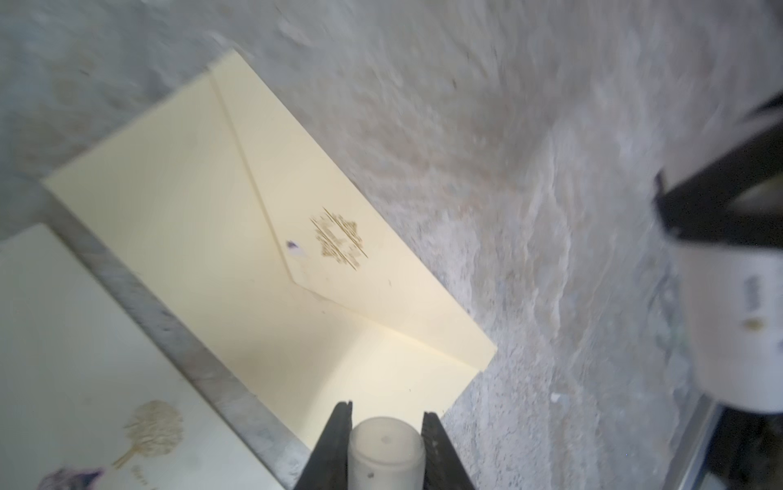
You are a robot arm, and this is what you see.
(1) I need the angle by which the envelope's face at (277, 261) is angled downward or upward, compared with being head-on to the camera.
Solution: Up by 5 deg.
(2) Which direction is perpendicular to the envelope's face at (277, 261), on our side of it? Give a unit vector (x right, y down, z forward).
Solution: [0.24, -0.14, -0.96]
